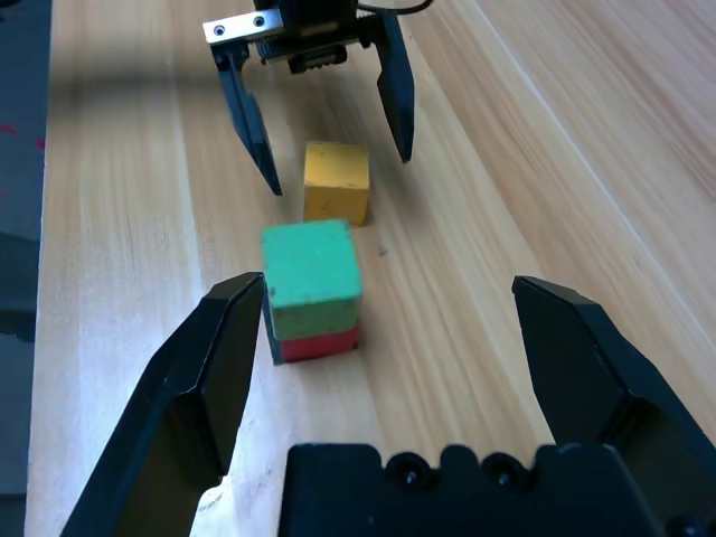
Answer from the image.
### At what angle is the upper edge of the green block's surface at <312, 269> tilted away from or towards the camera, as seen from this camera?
Away by 29°.

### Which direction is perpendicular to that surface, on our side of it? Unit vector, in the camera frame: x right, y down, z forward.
[0.09, -0.48, -0.87]

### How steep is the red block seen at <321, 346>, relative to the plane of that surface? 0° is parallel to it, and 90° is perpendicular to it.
1°.

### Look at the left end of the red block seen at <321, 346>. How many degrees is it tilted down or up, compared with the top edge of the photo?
Down by 10°.

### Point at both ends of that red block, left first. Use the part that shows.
<281, 352> and <359, 339>

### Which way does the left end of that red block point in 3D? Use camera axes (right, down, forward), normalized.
[-0.97, 0.13, -0.20]

